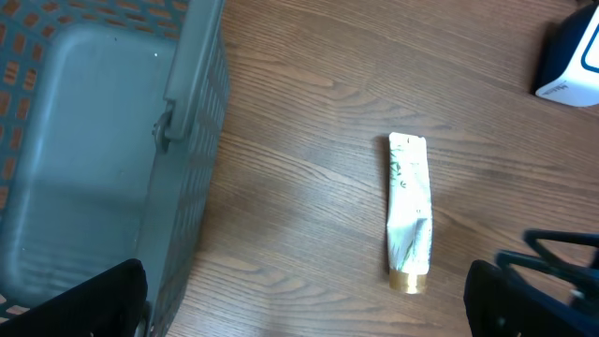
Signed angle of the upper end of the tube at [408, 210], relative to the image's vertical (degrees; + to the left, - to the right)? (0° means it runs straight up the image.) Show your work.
Ends: upper [407, 132]; lower [409, 293]
Result: 1
